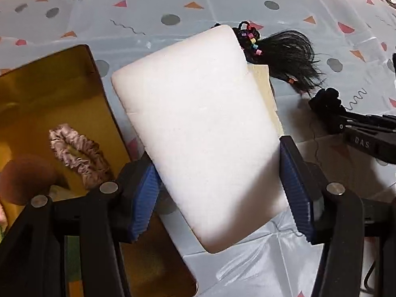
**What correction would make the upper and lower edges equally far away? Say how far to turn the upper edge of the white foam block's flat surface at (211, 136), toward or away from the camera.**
Turn it 11° away from the camera.

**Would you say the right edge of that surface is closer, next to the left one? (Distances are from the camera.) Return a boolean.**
False

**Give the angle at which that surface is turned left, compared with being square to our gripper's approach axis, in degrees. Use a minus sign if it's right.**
-17

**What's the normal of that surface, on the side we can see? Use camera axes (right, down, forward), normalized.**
x=0.20, y=0.24, z=-0.95

